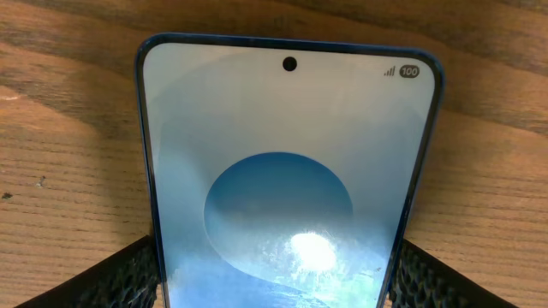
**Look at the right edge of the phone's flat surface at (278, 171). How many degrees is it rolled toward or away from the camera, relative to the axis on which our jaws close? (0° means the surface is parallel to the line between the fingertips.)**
0°.

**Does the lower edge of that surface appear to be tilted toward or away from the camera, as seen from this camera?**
Away.

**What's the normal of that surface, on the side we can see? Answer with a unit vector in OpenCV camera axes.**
[-0.01, 0.33, -0.94]

